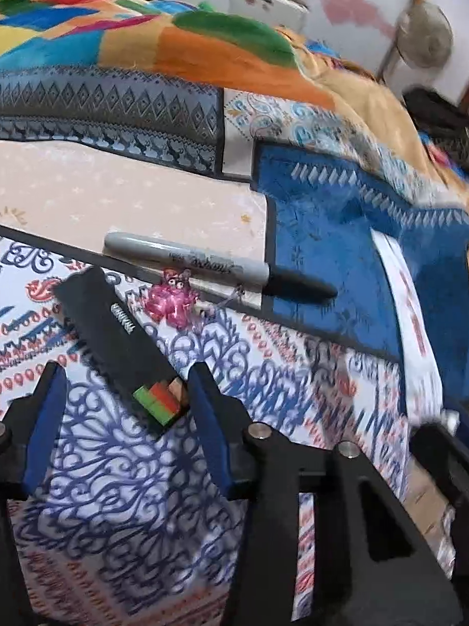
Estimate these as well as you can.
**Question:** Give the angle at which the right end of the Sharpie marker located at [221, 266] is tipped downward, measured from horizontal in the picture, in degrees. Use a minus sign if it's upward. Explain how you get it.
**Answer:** Ends: right [336, 297]; left [104, 239]
Result: 14

